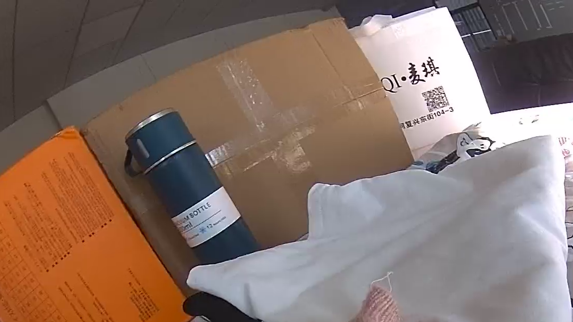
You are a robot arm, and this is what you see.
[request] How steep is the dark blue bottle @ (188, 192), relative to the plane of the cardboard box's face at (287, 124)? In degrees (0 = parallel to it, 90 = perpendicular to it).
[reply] 0°.
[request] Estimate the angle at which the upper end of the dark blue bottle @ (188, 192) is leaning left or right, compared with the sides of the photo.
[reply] Left by 33°.
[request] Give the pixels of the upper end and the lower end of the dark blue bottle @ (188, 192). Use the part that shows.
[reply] (142, 120) and (235, 264)
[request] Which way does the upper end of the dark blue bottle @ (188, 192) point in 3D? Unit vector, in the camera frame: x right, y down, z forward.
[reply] [-0.49, -0.87, -0.05]
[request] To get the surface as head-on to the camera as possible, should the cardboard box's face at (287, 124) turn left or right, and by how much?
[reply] Turn it left by 25°.
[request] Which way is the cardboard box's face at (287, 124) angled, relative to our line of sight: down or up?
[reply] Up.
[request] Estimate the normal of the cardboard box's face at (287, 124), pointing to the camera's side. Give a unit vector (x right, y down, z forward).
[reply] [0.41, -0.17, -0.90]
